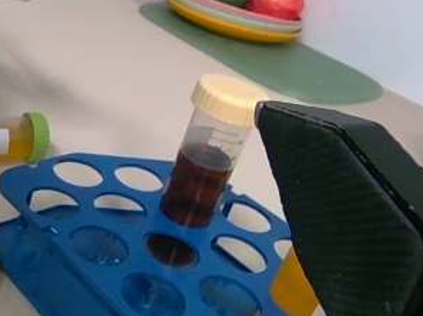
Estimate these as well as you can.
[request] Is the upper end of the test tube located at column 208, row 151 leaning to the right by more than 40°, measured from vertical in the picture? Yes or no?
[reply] no
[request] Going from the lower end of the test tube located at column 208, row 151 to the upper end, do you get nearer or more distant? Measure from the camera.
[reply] nearer
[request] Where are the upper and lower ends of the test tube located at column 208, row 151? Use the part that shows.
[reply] column 235, row 77 and column 181, row 224
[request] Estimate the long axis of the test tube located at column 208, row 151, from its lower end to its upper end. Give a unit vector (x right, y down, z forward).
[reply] [0.30, -0.82, -0.48]
